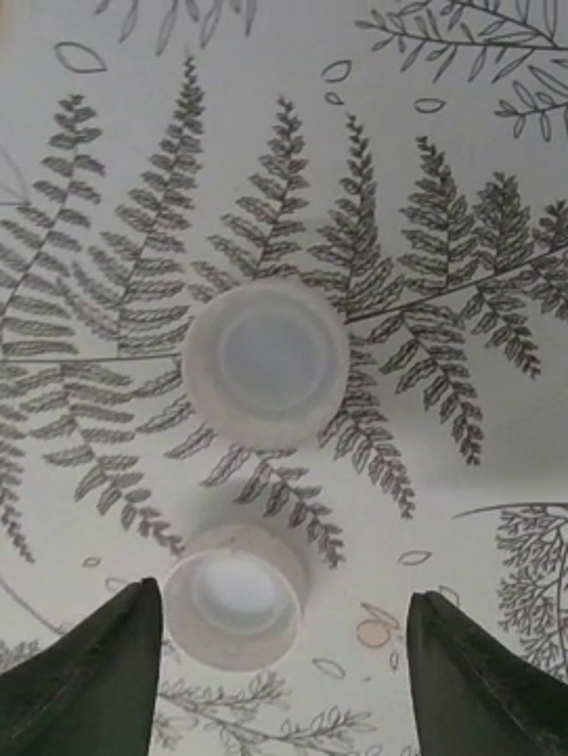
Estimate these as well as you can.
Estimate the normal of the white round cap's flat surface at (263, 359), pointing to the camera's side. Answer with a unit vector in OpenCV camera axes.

[-0.11, 0.24, -0.96]

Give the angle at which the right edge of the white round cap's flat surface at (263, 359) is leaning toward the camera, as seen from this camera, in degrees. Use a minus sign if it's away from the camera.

8

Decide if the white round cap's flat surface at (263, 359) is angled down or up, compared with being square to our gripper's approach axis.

up

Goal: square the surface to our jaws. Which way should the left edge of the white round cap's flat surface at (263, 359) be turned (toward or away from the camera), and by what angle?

turn it toward the camera by 6 degrees

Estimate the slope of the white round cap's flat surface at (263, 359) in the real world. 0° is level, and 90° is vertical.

3 degrees

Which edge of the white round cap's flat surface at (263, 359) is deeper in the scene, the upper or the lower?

the lower edge

